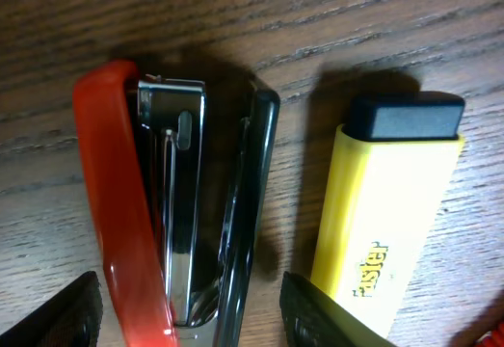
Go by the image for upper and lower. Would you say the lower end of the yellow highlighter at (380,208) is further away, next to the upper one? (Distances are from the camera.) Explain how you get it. Ends: lower (351,323); upper (408,90)
Axis, upper to lower (right, down, forward): x=-0.03, y=0.90, z=0.44
Result: yes
